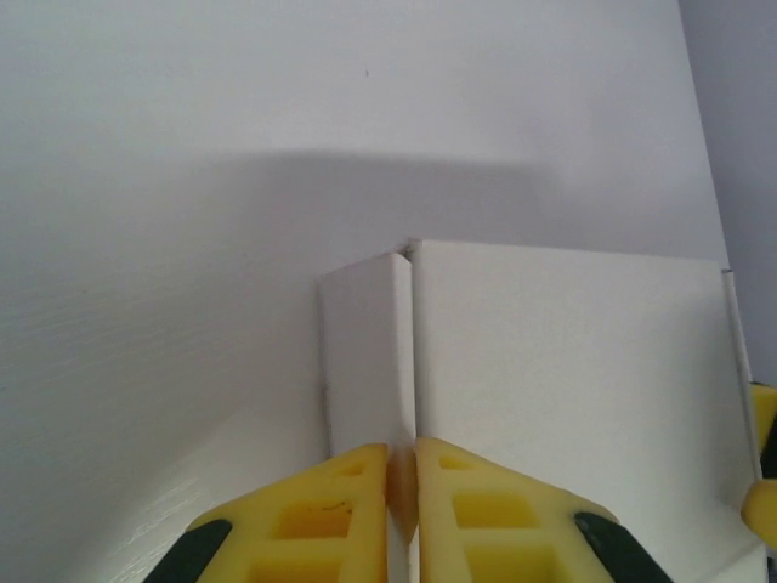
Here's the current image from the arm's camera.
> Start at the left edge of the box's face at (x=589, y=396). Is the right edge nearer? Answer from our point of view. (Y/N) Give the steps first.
Normal (right, down, forward): (0.54, -0.11, -0.83)
Result: N
